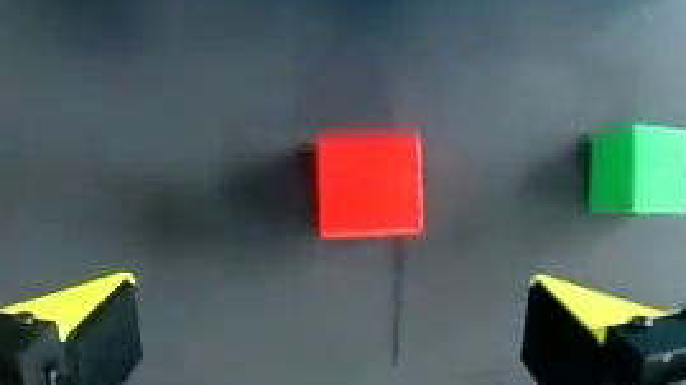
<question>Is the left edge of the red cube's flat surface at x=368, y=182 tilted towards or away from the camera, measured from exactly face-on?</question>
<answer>towards</answer>
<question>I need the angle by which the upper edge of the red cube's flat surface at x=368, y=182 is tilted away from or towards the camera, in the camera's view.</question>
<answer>2 deg towards</answer>
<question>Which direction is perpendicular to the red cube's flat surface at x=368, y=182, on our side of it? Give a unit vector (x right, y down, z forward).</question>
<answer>(0.12, 0.05, -0.99)</answer>
